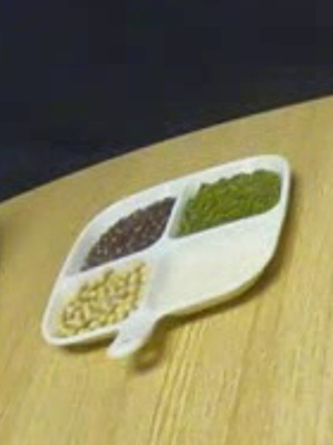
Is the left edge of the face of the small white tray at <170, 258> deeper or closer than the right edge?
Deeper
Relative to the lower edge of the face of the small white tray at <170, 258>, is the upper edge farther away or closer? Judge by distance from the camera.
Farther away
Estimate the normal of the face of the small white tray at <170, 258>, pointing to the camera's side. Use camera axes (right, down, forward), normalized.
x=-0.46, y=-0.75, z=-0.48
